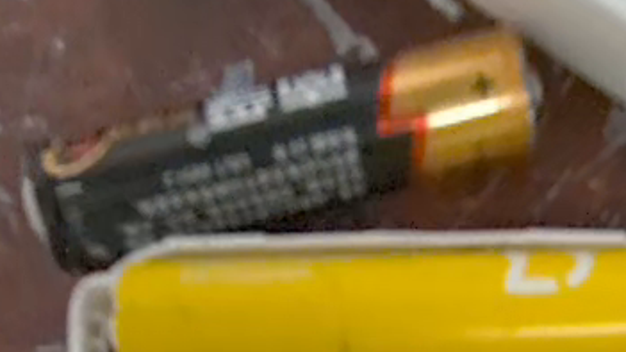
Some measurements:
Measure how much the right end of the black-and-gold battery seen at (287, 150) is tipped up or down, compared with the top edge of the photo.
Up by 15°
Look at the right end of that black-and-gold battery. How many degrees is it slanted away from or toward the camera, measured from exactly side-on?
Toward by 6°
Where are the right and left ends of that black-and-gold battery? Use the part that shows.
(539, 82) and (32, 220)
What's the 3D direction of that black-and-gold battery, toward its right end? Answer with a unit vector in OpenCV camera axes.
x=0.97, y=-0.25, z=-0.09
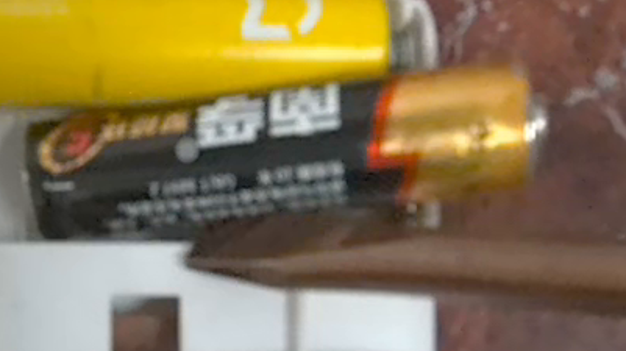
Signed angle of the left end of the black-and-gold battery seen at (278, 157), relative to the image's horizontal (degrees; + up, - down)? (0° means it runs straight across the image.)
-5
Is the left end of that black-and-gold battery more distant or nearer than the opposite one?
More distant
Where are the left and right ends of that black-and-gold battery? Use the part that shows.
(27, 180) and (543, 133)
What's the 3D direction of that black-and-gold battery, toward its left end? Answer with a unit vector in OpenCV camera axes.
x=-0.99, y=0.07, z=0.14
